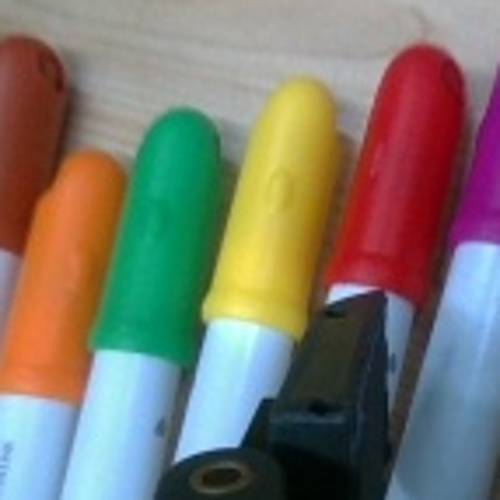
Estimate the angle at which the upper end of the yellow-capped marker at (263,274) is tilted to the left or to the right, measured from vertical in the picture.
to the right by 16°
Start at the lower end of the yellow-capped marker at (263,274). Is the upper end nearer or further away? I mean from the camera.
further away
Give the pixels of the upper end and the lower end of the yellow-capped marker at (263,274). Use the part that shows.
(319,84) and (207,463)
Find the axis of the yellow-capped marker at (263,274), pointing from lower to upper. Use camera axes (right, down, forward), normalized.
(0.28, -0.93, 0.24)
